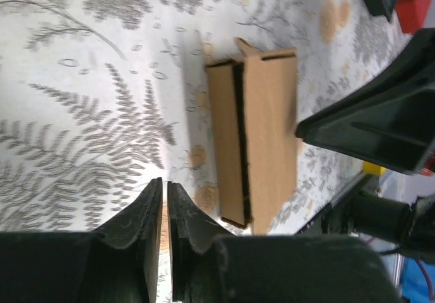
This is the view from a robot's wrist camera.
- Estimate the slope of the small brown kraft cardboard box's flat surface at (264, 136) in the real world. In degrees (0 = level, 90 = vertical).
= 12°.
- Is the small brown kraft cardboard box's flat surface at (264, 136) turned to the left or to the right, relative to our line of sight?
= Right.
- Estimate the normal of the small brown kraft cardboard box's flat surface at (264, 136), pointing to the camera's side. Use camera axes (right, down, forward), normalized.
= [0.86, 0.08, -0.51]
